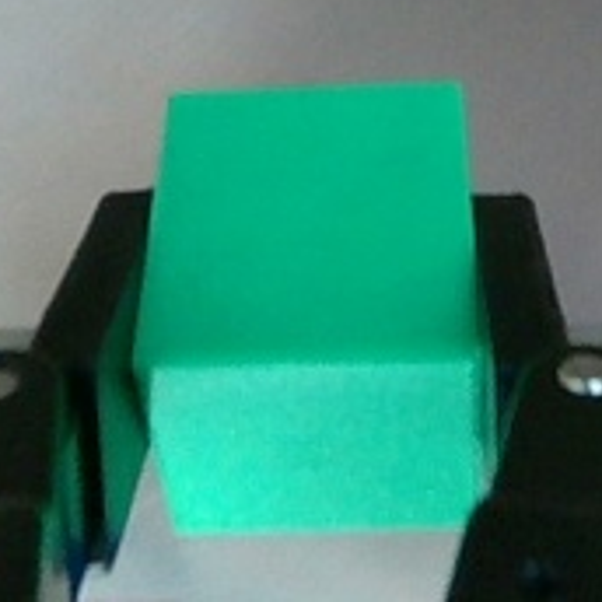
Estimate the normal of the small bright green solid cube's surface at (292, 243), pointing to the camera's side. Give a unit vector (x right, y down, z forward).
x=-0.05, y=-0.59, z=-0.80
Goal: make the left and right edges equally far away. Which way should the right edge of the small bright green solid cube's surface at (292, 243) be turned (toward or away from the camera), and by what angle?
turn it away from the camera by 4°
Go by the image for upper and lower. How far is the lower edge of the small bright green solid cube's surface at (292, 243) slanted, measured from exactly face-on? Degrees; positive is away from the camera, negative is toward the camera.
-39
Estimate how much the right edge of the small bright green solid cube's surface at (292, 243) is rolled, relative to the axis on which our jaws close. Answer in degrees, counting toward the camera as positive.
0
